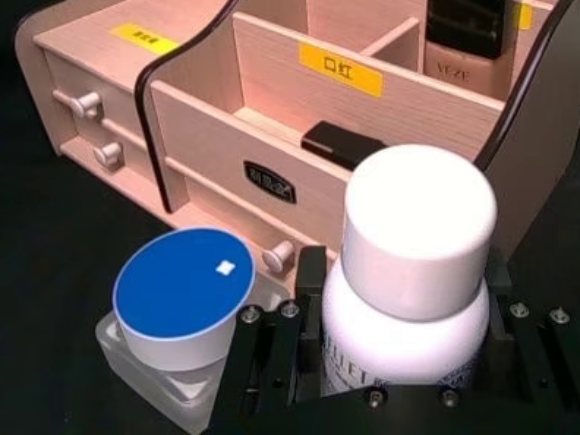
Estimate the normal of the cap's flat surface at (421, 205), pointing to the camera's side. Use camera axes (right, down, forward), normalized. [-0.07, -0.66, -0.75]
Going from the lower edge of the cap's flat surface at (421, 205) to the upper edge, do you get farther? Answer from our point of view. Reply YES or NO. YES
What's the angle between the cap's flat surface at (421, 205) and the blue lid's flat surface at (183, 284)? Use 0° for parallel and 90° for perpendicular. 5 degrees.
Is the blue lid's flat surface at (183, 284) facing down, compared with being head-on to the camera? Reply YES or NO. NO
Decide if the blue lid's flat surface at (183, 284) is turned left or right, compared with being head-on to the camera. Left.
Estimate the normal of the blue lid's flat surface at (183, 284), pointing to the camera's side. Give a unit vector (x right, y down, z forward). [-0.13, -0.71, -0.69]
